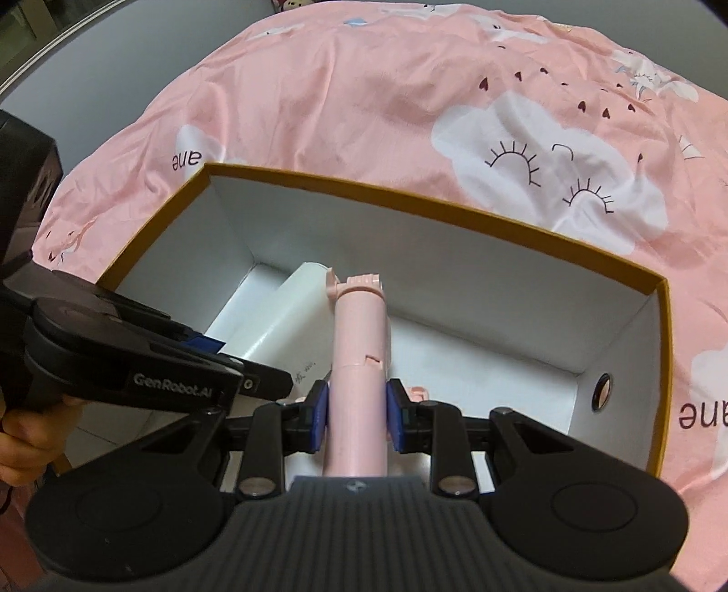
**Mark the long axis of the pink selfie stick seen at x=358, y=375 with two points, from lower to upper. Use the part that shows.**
x=355, y=477 and x=361, y=272

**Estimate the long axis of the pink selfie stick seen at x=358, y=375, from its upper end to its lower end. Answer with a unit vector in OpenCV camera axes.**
[-0.02, 0.73, -0.68]

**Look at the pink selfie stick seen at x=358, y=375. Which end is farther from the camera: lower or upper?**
the upper end

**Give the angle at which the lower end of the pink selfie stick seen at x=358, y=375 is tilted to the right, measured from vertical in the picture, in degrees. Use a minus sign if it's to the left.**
-2

